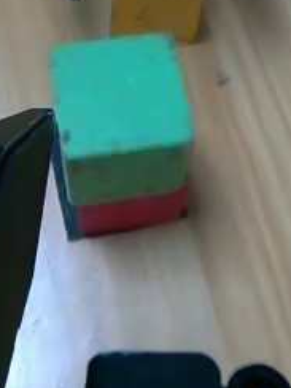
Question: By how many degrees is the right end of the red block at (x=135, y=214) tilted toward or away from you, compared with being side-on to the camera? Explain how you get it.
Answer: Ends: right (x=190, y=204); left (x=79, y=223)
Axis, left to right (right, down, forward): x=0.98, y=-0.16, z=0.12
Result: 6 degrees away from me.

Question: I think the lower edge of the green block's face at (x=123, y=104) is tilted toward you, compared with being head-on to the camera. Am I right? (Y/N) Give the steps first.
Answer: Normal (right, down, forward): x=0.03, y=-0.35, z=-0.94
Result: Y

